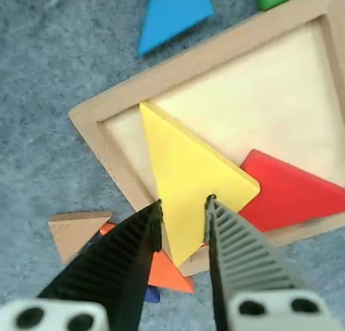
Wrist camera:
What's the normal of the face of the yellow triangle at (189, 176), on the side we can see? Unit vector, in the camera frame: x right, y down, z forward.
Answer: x=-0.06, y=0.47, z=-0.88
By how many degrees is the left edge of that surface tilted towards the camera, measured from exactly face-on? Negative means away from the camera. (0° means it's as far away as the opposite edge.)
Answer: -1
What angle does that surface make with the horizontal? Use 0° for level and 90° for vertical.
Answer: 4°
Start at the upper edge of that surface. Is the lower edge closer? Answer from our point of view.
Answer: no
